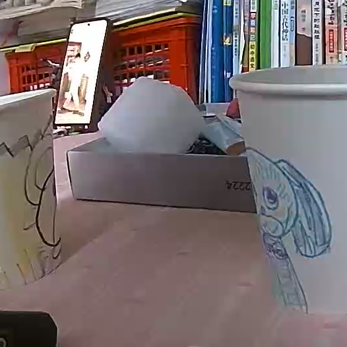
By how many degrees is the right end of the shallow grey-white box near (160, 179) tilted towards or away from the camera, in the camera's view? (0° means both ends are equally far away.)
36 degrees towards
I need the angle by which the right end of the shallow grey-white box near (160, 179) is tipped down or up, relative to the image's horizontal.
6 degrees down
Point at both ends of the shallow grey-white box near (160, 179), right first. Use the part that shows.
(256, 191) and (65, 169)
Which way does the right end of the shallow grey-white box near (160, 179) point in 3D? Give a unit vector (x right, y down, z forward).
x=0.83, y=0.09, z=-0.55
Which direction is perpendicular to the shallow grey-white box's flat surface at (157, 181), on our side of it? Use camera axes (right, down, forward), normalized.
x=-0.52, y=0.27, z=-0.81
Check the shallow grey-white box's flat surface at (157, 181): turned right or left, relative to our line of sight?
Left
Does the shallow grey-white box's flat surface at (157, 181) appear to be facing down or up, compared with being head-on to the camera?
Down
